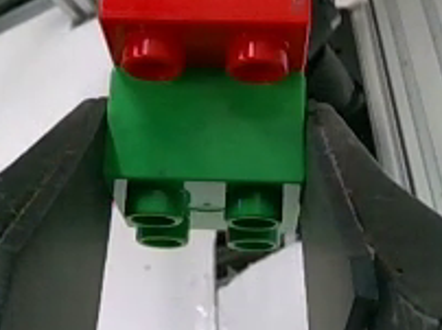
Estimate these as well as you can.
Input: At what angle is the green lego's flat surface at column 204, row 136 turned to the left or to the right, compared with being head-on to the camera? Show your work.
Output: Normal (right, down, forward): [-0.08, -0.22, -0.97]
Result: 6° to the left
